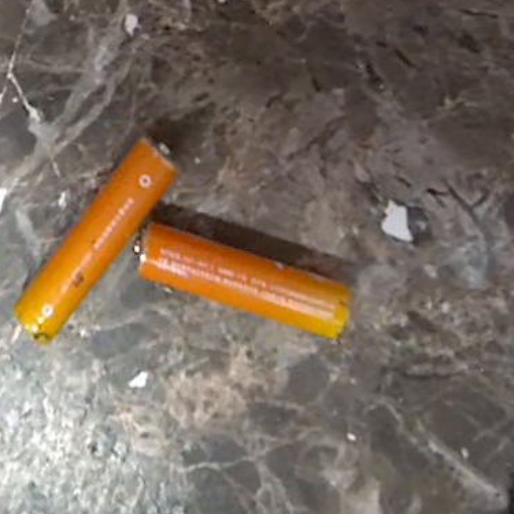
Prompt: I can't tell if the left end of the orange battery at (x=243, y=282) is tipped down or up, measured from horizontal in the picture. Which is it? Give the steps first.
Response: Ends: left (x=142, y=248); right (x=349, y=318)
Result: up

